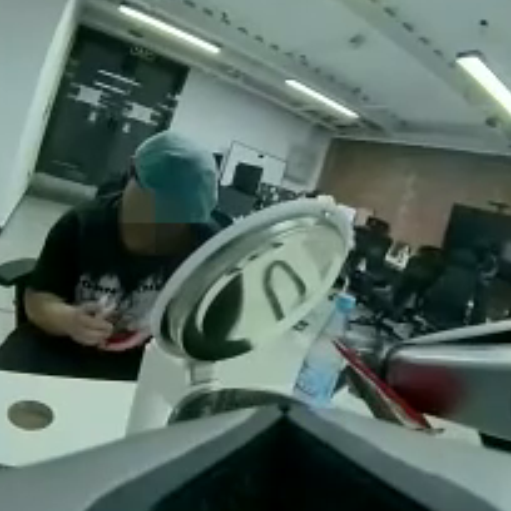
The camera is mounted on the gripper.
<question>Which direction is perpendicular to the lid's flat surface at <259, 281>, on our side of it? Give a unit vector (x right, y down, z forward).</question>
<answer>[0.53, 0.65, -0.54]</answer>
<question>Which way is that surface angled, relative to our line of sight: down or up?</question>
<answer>Down.</answer>
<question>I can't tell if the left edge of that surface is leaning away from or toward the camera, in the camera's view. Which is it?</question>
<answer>Toward the camera.</answer>
